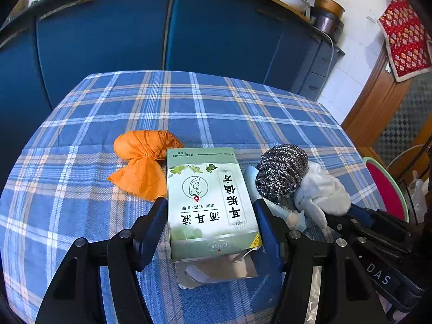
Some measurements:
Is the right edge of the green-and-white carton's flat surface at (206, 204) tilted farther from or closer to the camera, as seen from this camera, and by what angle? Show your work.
Normal (right, down, forward): (0.14, -0.60, -0.79)
Result: Farther from the camera by 6°.
